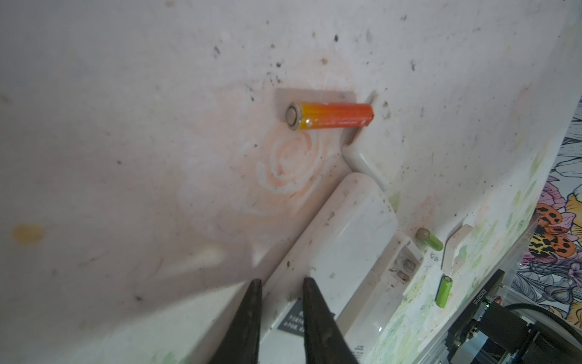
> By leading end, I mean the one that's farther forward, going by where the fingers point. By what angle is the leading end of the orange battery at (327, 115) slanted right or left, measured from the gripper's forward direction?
right by 62°
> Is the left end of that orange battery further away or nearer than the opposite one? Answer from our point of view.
nearer
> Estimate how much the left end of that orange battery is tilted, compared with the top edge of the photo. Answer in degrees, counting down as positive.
2
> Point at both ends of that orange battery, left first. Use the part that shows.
(285, 117) and (374, 114)
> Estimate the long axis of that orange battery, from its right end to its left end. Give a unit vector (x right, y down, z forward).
x=-0.85, y=0.17, z=-0.49
